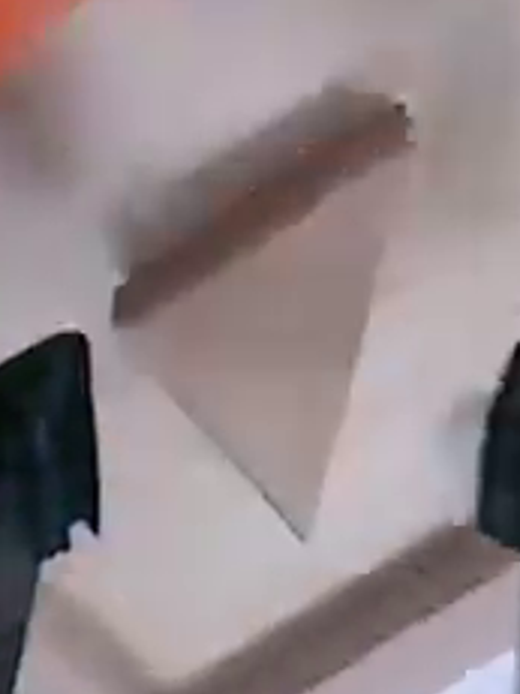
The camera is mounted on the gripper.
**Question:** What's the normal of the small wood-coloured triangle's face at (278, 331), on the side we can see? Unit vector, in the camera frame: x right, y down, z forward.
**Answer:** (0.05, 0.55, -0.83)

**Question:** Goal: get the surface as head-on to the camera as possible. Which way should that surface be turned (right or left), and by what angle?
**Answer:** turn it 4 degrees left

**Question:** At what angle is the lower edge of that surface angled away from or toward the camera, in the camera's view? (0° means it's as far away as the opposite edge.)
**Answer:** 33 degrees away from the camera

